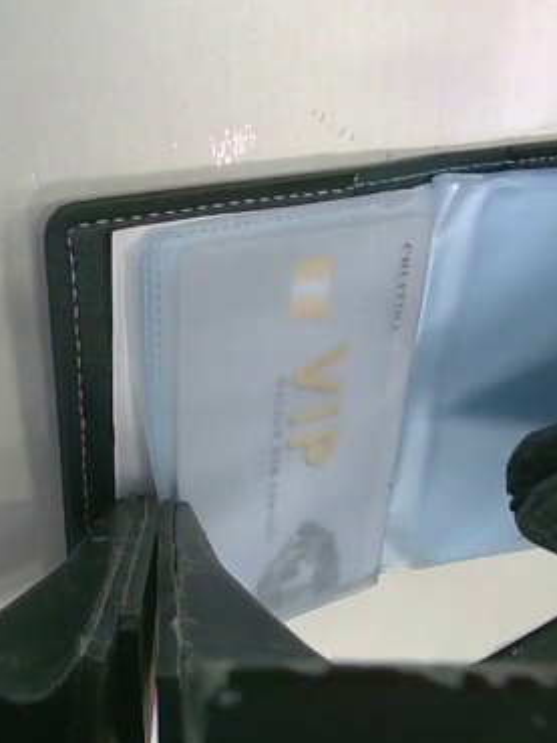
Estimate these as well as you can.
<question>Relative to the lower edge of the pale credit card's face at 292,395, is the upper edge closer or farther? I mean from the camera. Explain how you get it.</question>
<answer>Normal (right, down, forward): [0.58, 0.38, -0.72]
Result: closer</answer>
